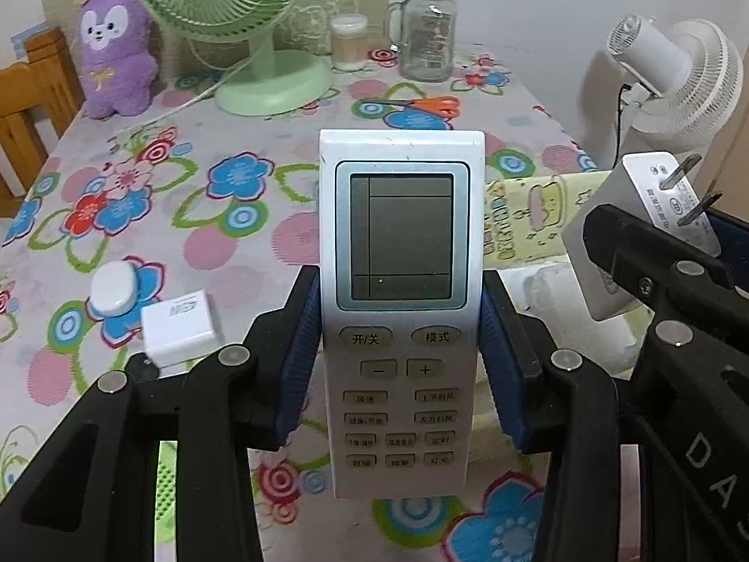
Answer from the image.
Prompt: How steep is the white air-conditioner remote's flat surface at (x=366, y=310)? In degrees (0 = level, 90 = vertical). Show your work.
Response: Normal (right, down, forward): [0.02, 0.27, -0.96]
Up: [-0.03, -0.58, -0.81]
Result: 51°

